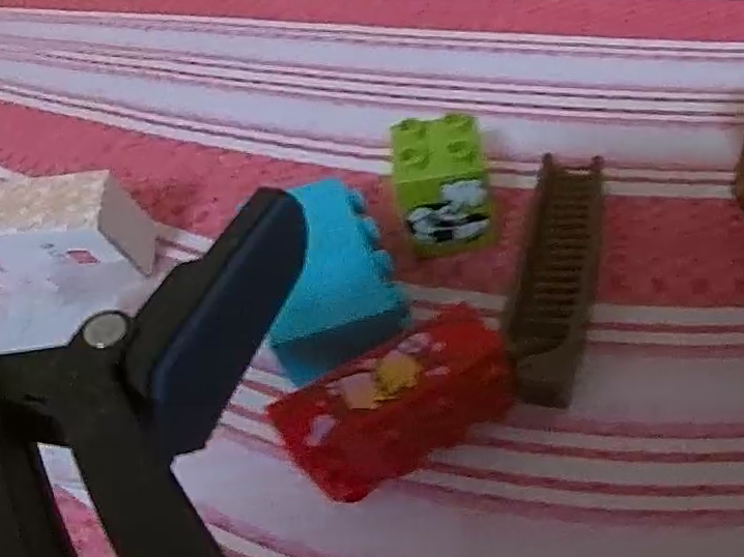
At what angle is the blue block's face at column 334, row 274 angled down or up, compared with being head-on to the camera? Up by 40°
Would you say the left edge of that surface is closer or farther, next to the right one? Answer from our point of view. Farther
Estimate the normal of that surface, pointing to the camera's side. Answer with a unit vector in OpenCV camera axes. [-0.20, -0.62, -0.76]
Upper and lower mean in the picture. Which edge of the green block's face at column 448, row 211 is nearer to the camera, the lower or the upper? The upper edge
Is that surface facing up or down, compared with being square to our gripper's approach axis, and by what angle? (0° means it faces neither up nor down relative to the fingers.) Down by 10°
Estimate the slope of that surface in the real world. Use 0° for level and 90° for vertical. 88°
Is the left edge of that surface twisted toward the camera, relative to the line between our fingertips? Yes
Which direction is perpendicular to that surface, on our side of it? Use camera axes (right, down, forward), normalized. [0.00, 0.75, -0.66]
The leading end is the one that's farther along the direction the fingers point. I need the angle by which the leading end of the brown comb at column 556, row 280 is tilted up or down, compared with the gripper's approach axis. Up by 11°
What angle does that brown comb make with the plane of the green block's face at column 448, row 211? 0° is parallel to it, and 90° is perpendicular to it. 71°
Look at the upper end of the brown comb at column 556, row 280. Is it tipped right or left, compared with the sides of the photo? Right
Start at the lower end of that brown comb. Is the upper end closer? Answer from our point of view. No
